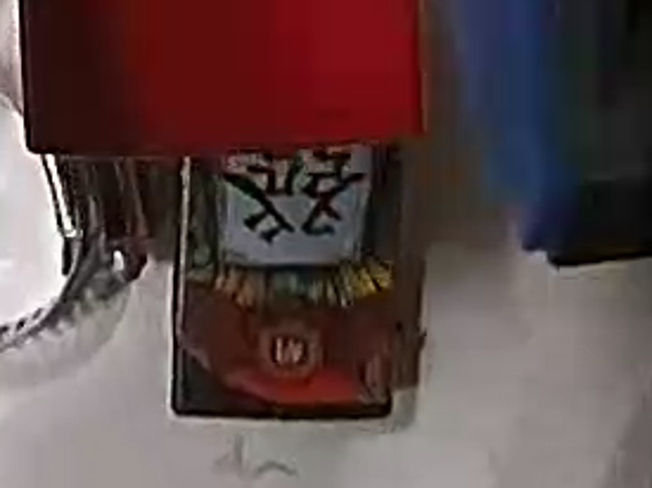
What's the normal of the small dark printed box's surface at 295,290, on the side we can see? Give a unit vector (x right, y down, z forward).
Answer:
[0.03, 0.25, -0.97]
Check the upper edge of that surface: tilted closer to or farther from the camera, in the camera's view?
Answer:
Closer
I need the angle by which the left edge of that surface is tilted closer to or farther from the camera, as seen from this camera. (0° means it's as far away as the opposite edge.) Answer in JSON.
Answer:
{"direction": "none", "degrees": 0}
